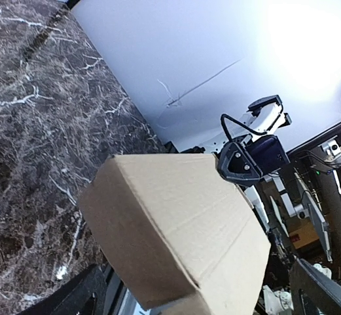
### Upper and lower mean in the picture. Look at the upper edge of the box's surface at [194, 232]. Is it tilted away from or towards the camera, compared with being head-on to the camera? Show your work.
Normal (right, down, forward): [0.68, -0.61, -0.40]
Result: away

